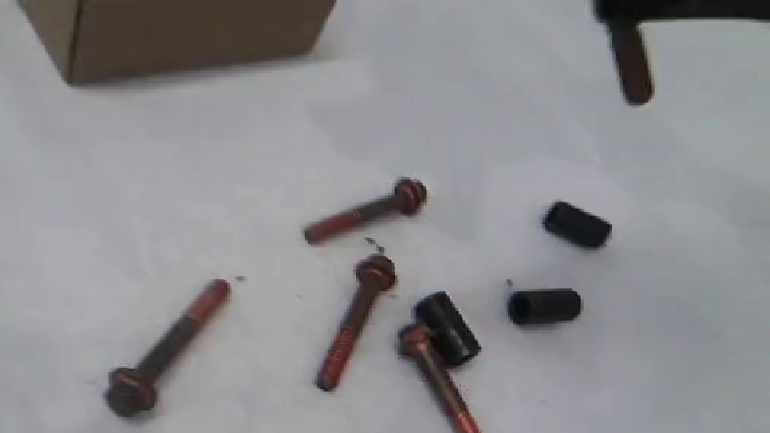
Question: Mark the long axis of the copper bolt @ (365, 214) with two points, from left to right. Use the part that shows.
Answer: (305, 237) and (426, 190)

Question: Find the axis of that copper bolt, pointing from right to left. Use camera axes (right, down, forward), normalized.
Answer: x=-0.71, y=0.28, z=-0.64

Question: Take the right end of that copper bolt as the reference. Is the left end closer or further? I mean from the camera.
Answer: closer

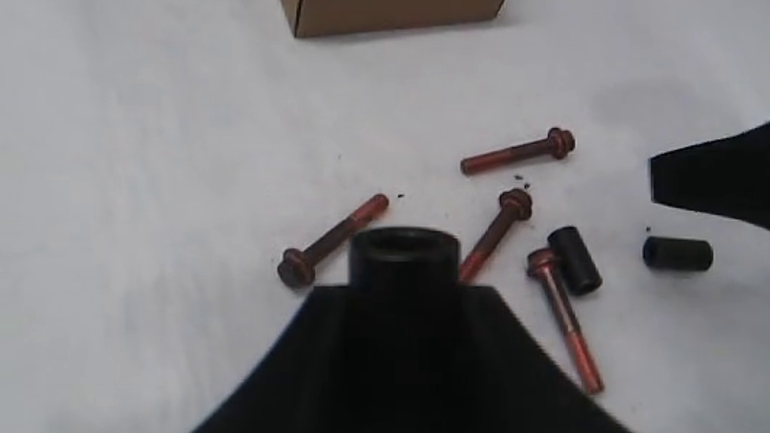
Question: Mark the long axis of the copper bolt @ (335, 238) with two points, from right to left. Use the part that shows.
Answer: (385, 196) and (282, 281)

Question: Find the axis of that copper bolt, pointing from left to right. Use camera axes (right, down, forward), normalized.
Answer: x=0.60, y=-0.50, z=0.62

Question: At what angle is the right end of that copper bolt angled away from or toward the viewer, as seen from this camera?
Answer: 35° away from the viewer

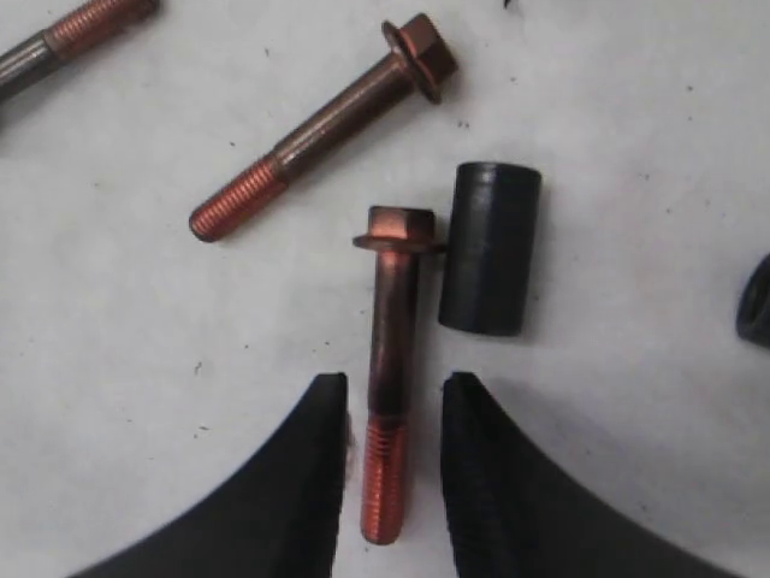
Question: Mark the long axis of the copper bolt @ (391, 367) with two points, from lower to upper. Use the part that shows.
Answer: (379, 544) and (401, 208)

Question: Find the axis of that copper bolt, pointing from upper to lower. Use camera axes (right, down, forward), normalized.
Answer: x=-0.06, y=0.99, z=0.15

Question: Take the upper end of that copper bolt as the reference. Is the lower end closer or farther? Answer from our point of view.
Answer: farther

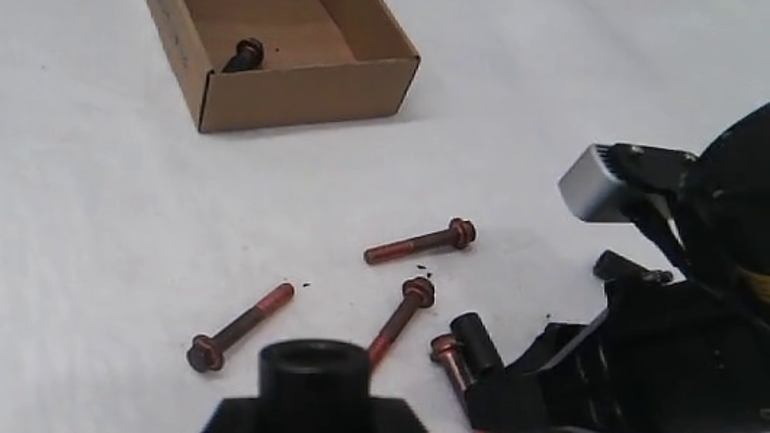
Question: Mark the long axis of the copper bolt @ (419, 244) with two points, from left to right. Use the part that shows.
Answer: (364, 258) and (475, 230)

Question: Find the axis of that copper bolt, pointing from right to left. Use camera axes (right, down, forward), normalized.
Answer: x=-0.85, y=0.20, z=-0.49

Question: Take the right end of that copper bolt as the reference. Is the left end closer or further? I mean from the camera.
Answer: closer

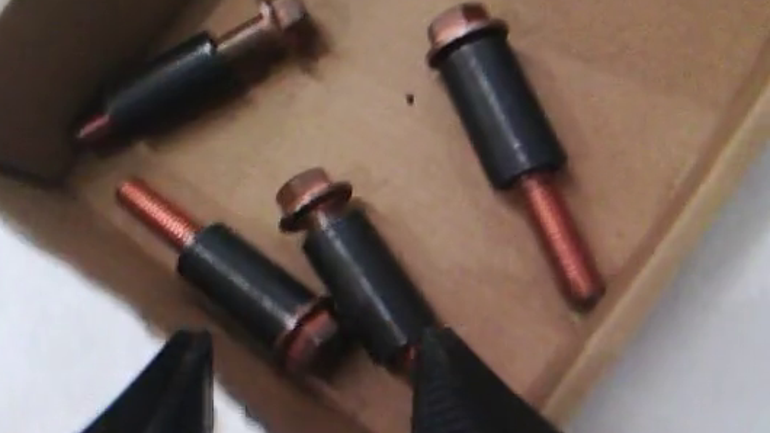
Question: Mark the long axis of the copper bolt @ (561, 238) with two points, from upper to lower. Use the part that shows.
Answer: (532, 172) and (592, 307)

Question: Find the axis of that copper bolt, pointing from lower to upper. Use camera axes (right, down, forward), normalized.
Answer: x=-0.37, y=-0.93, z=0.06

